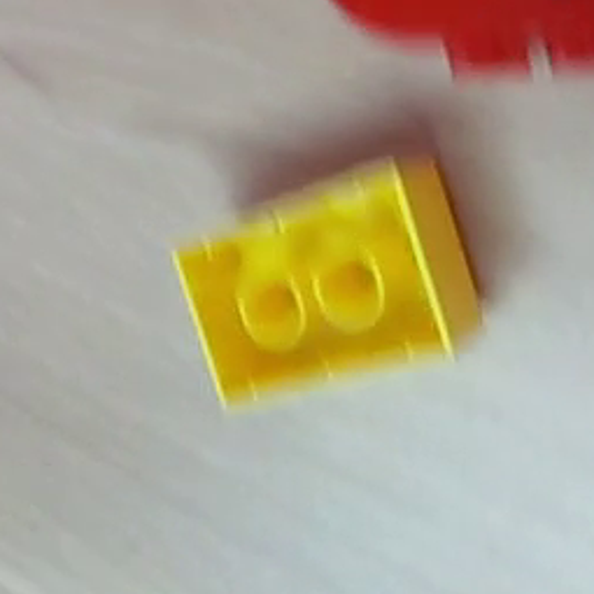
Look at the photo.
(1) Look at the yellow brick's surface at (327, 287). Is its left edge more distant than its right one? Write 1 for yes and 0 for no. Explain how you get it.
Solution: Normal (right, down, forward): [-0.43, 0.22, -0.88]
Result: 1
